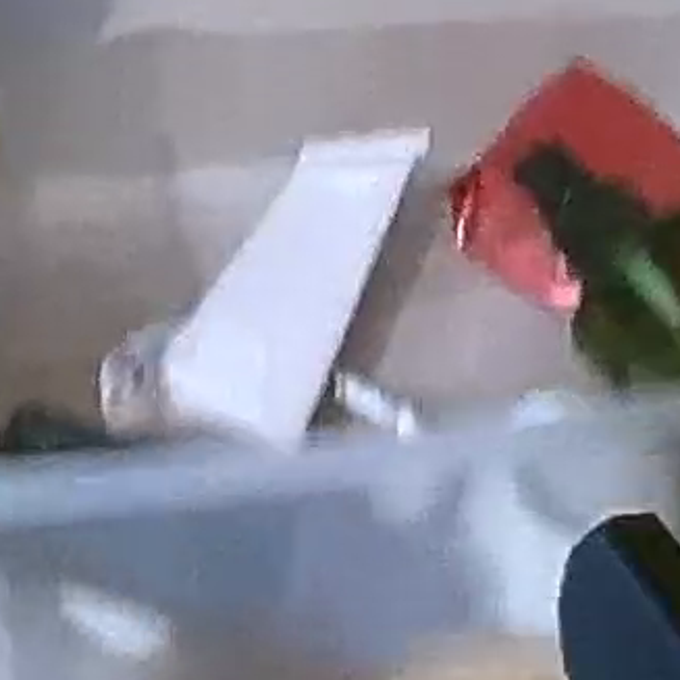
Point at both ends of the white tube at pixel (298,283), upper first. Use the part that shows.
(390,114) and (202,450)
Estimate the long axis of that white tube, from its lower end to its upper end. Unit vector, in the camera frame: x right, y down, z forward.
(0.33, -0.67, 0.67)
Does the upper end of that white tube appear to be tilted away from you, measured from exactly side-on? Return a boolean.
True
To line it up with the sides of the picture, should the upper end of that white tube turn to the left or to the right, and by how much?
Turn it left by 29 deg
